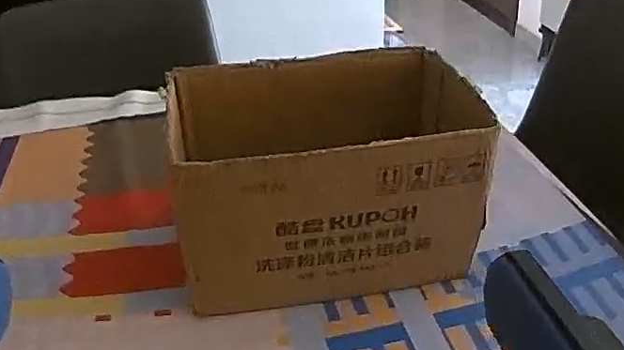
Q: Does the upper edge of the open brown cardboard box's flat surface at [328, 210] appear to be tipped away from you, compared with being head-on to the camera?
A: no
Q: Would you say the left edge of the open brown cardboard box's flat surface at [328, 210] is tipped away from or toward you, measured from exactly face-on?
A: toward
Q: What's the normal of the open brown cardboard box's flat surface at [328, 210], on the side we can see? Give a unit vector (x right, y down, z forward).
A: [0.18, 0.59, -0.79]
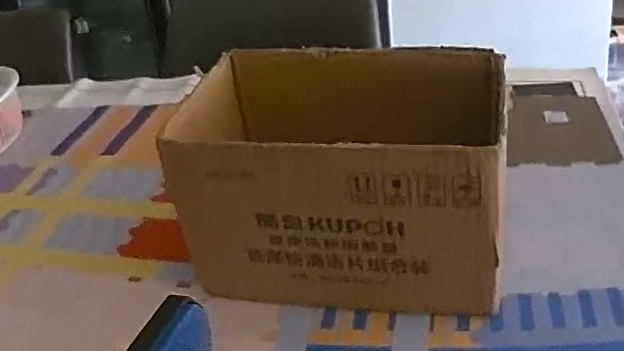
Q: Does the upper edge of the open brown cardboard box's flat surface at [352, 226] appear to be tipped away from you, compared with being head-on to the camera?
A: no
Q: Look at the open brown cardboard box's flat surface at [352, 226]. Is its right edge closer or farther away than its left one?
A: closer
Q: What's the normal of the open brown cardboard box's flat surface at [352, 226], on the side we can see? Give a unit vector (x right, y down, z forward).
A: [-0.27, 0.59, -0.76]
